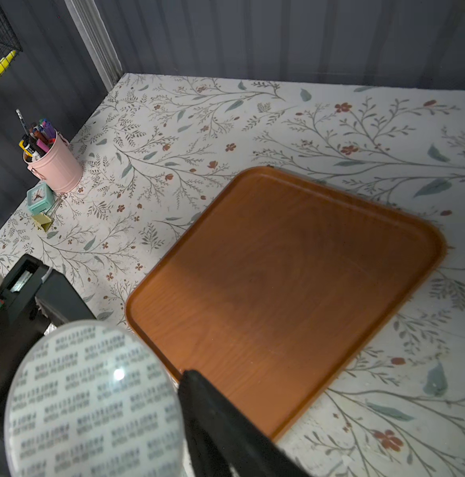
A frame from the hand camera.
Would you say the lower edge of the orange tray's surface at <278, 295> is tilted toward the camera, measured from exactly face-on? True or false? true
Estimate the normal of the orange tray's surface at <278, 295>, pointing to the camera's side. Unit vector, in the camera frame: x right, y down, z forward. (-0.10, -0.46, -0.88)
